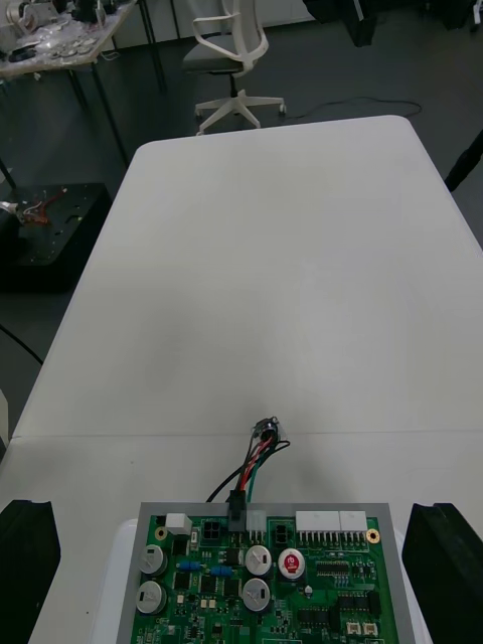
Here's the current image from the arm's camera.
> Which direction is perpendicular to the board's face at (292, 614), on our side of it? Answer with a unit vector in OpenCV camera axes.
(-0.12, -0.60, -0.79)
